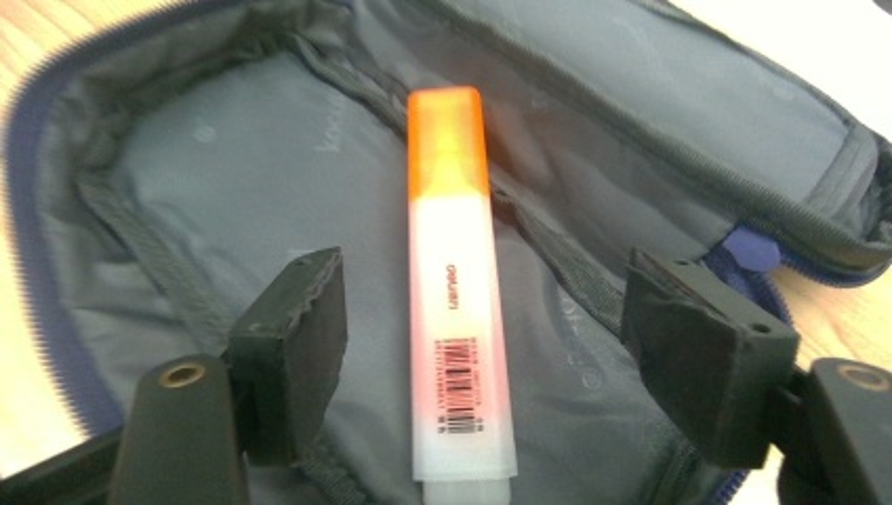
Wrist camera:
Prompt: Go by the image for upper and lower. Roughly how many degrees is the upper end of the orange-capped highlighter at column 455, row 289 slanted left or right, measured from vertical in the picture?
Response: 3 deg left.

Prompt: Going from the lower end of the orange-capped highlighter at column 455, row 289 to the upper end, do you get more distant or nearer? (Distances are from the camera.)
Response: More distant.

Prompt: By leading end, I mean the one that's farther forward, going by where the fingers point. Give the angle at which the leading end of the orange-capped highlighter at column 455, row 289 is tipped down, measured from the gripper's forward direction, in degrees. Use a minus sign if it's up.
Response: -52

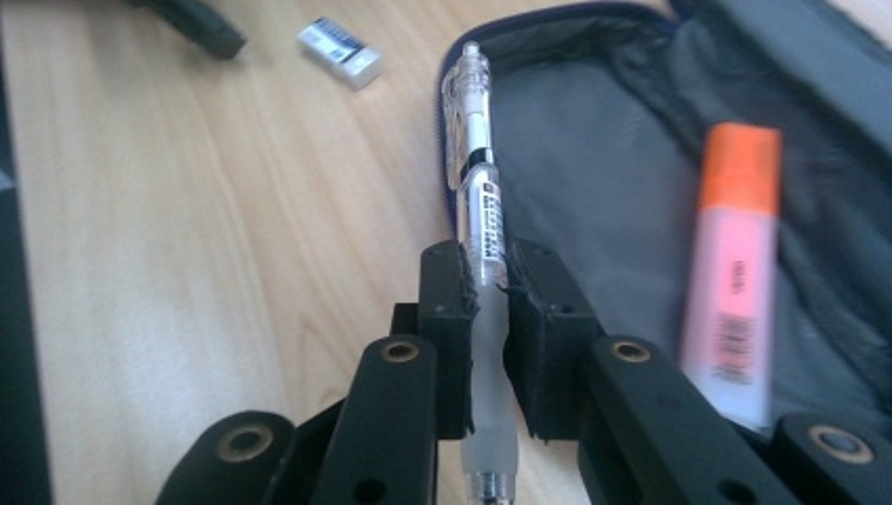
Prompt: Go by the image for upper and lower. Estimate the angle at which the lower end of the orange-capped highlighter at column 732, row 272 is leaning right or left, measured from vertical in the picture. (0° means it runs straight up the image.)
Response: 5 deg left.

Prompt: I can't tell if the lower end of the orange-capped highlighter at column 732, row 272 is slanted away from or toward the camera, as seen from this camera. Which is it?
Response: Toward.

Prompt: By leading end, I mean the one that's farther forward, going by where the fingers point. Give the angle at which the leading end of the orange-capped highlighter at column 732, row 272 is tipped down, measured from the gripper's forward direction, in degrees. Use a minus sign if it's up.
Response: -52

